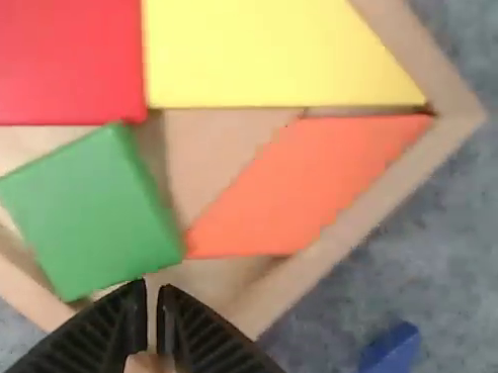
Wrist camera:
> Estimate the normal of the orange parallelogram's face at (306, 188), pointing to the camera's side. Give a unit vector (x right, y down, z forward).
x=0.23, y=0.20, z=-0.95
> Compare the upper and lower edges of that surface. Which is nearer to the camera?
Upper
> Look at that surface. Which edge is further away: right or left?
Right
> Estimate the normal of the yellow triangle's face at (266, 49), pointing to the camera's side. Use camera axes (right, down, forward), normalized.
x=0.21, y=0.18, z=-0.96
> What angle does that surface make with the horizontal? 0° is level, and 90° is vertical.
4°
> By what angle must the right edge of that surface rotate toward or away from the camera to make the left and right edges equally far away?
Turn it toward the camera by 14°
